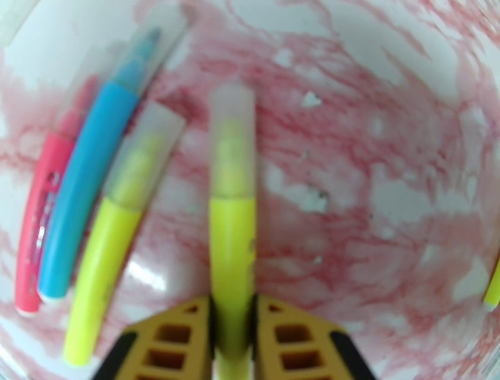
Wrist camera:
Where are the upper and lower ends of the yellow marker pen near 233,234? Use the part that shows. 235,82 and 232,379
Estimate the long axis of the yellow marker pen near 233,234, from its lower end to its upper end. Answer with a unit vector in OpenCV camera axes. [0.01, -1.00, 0.00]
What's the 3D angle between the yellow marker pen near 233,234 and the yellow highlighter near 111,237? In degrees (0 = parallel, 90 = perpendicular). 26°
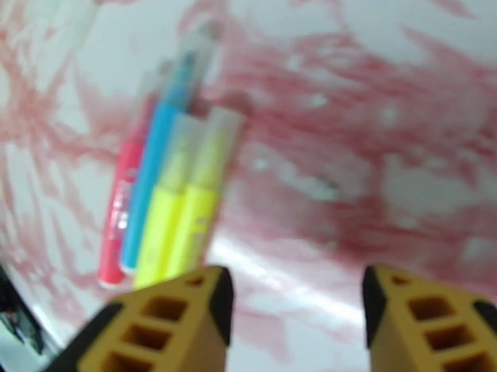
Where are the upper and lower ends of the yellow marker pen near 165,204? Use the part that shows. 192,116 and 145,291
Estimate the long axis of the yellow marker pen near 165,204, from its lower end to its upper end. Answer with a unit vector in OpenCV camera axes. [0.33, -0.92, -0.22]
